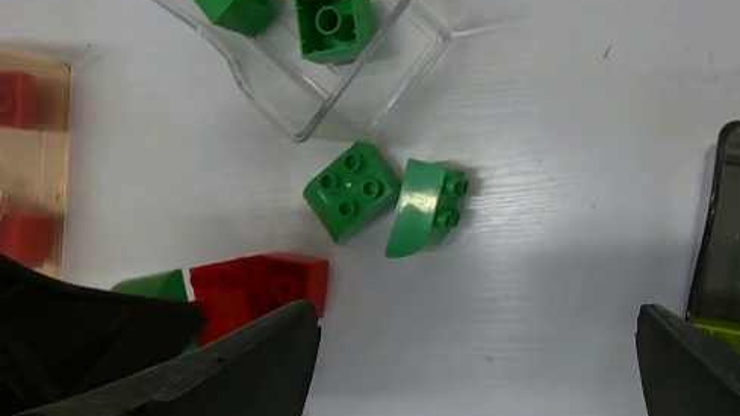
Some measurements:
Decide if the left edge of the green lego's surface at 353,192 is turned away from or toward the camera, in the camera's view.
Away.
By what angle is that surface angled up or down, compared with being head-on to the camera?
1 deg down.
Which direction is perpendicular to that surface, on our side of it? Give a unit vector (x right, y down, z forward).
[-0.42, 0.04, -0.91]
